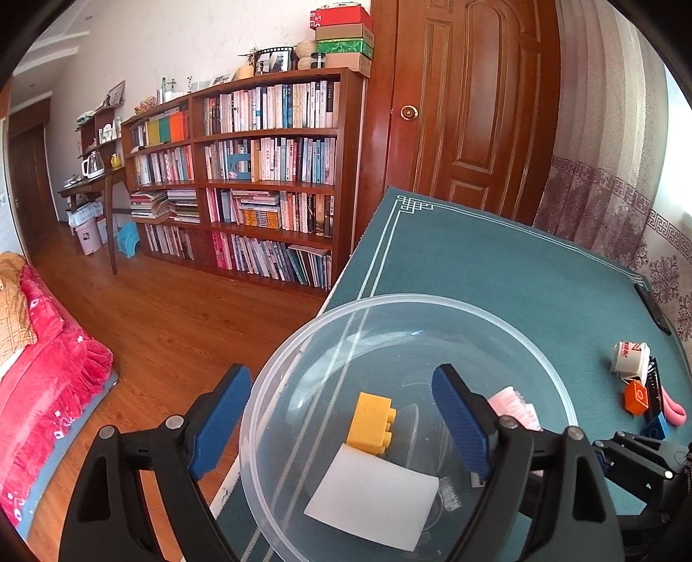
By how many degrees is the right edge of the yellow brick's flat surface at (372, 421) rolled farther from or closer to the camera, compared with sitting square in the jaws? Farther from the camera by 4°
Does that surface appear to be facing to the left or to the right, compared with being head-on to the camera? To the right
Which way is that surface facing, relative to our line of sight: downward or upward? Upward
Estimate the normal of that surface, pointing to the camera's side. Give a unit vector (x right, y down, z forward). x=0.10, y=-0.74, z=-0.67
